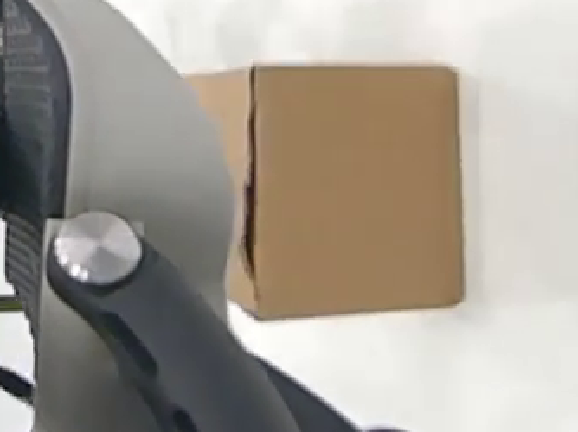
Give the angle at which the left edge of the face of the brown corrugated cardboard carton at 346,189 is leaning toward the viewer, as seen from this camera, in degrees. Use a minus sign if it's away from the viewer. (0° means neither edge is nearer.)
27
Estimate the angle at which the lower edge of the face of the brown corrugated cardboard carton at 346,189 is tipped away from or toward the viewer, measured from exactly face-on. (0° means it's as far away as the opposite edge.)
away from the viewer by 8°
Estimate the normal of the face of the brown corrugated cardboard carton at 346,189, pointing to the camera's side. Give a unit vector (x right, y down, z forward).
[0.39, 0.15, -0.91]
